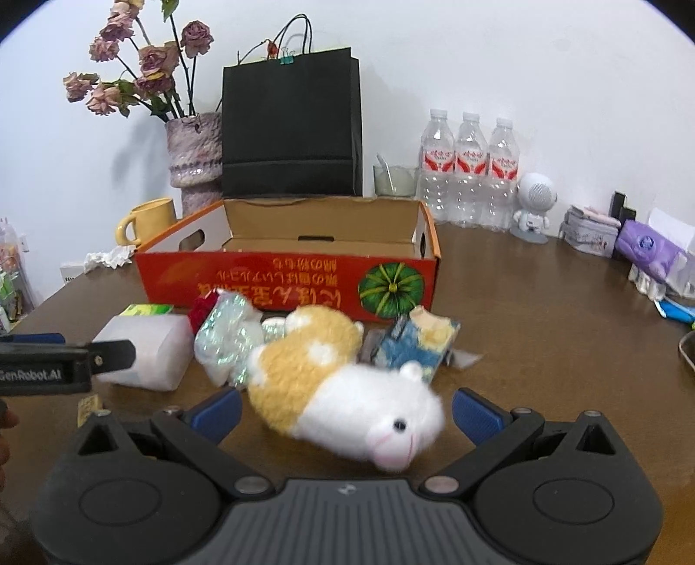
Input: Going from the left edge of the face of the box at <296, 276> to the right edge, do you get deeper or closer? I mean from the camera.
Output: Closer
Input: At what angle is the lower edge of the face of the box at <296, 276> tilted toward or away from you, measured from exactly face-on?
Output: 30° away
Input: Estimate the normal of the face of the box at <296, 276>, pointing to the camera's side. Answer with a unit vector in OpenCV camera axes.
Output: (-0.14, 0.50, -0.85)
